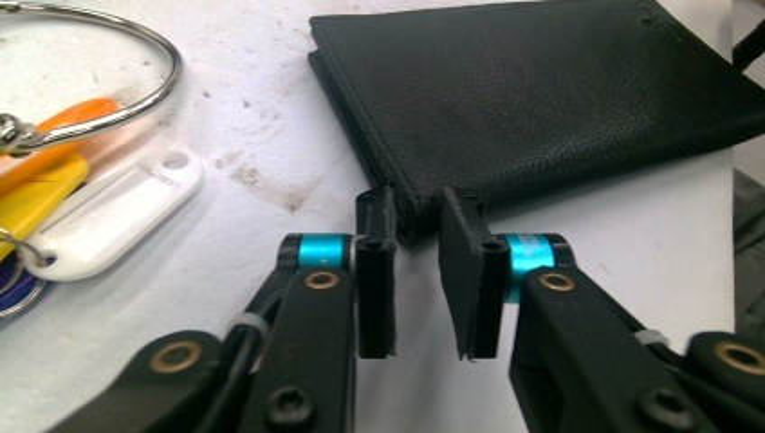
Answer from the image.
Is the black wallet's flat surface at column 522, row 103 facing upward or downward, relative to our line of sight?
Up
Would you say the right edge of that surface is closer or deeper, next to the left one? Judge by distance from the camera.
Deeper
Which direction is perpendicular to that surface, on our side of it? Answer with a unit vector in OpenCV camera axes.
[0.16, -0.49, -0.85]
